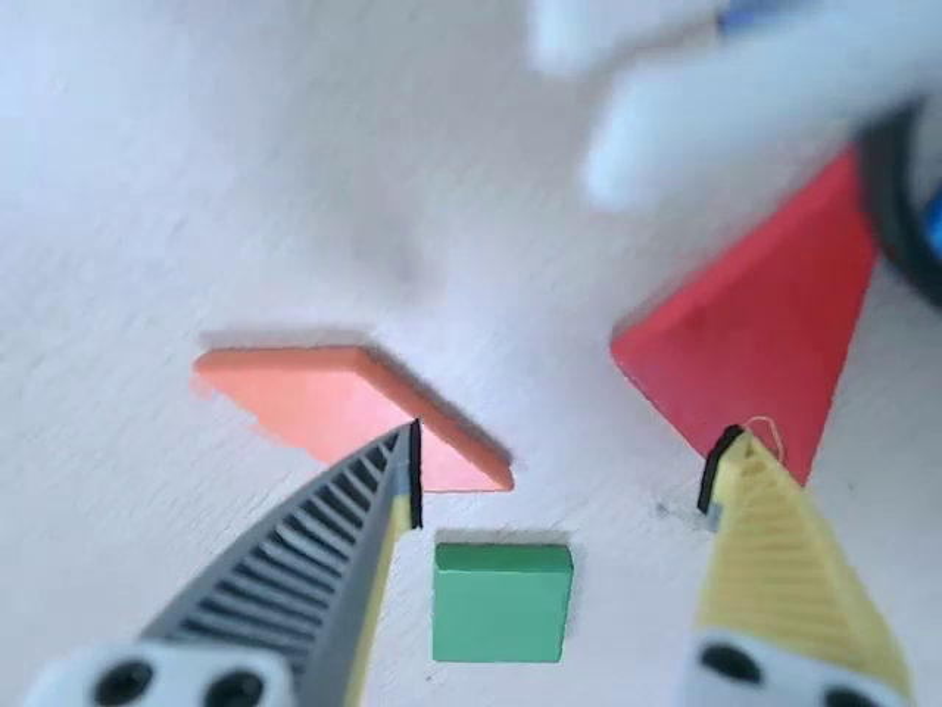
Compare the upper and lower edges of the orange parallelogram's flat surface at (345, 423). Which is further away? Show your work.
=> Normal (right, down, forward): (0.03, 0.49, -0.87)
Result: Lower.
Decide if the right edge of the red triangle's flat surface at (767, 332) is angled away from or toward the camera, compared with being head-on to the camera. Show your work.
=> Normal (right, down, forward): (0.11, 0.42, -0.90)
Result: Away.
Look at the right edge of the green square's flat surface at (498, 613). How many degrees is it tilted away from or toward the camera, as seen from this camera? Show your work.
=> Normal (right, down, forward): (0.04, 0.45, -0.89)
Result: 5 degrees away.
